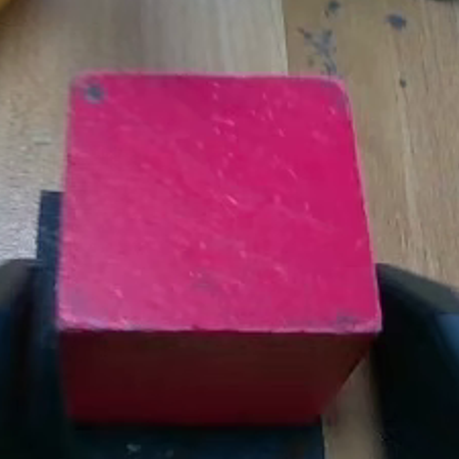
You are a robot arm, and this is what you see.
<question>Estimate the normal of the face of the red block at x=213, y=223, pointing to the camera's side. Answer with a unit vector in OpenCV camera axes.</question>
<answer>x=0.12, y=-0.47, z=-0.87</answer>
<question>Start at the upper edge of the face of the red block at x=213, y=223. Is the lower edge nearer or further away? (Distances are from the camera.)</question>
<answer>Nearer</answer>
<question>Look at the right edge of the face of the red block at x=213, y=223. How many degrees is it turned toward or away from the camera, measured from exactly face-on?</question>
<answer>7 degrees away from the camera</answer>
